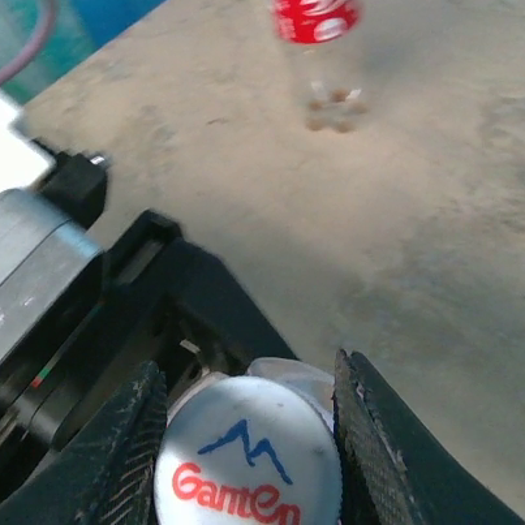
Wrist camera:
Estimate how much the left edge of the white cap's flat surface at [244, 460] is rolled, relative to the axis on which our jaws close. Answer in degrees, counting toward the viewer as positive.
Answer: -1
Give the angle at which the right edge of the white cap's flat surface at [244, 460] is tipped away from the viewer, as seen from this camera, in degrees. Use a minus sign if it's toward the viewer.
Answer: -3
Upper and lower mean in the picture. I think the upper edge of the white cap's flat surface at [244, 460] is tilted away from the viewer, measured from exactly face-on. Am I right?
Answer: yep
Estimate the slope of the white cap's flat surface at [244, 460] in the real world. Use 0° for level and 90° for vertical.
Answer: 12°
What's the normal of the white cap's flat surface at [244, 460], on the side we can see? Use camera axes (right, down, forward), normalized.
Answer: x=-0.01, y=-0.52, z=-0.85
